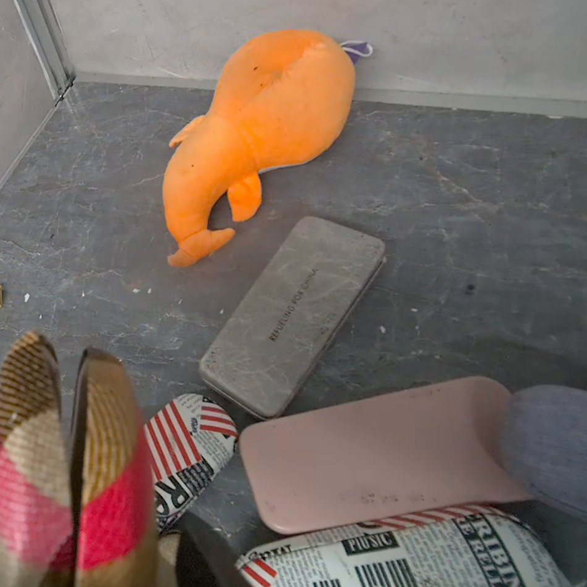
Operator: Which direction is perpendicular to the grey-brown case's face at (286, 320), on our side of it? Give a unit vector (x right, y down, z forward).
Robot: x=0.05, y=-0.47, z=-0.88
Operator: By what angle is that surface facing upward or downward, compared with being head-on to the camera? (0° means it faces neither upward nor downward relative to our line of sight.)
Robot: 25 degrees upward
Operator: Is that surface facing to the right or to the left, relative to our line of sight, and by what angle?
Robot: 3 degrees to the right
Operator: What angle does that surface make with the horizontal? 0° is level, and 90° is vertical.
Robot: 2 degrees
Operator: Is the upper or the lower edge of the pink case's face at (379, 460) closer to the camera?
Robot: the lower edge
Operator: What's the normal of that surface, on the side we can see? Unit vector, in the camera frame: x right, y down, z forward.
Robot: x=0.01, y=-0.52, z=-0.85
